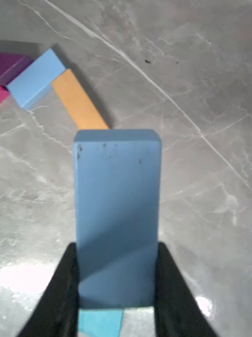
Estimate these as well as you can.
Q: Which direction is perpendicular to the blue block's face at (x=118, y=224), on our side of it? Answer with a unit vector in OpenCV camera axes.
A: (0.08, 0.35, -0.93)
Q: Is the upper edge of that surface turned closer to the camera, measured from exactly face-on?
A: Yes
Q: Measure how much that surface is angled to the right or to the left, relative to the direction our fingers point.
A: 0°
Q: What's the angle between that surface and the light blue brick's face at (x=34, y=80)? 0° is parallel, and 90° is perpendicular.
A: 17°
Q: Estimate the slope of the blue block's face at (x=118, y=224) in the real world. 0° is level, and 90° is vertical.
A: 18°
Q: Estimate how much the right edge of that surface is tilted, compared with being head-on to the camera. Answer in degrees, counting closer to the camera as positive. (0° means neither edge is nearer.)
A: -3
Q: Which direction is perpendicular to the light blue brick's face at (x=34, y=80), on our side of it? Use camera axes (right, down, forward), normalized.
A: (-0.03, 0.08, -1.00)
